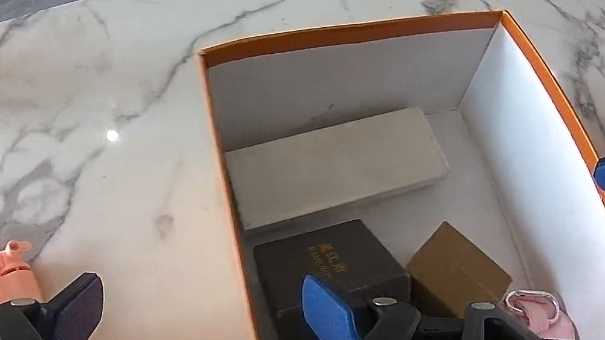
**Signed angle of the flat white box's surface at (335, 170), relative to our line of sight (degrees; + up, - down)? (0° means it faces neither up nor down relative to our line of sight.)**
25

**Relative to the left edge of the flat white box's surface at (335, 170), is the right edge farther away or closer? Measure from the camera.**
farther away

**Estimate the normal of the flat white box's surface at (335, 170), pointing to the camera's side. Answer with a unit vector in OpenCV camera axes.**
x=0.08, y=-0.41, z=-0.91

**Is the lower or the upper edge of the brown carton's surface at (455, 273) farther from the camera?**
upper

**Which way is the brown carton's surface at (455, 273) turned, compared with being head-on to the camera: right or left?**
right

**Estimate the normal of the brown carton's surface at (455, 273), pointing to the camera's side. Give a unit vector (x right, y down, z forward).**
x=0.08, y=-0.51, z=-0.85

